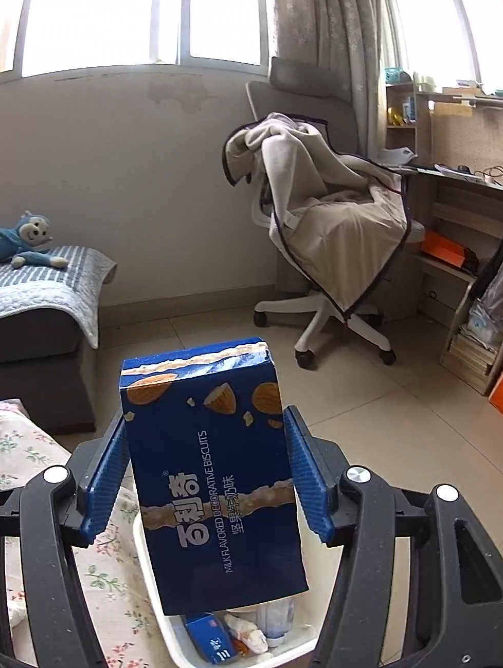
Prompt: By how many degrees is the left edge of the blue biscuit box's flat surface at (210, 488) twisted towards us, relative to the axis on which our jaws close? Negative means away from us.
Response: 1

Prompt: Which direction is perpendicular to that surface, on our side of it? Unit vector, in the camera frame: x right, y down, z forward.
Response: [0.15, -0.26, -0.96]

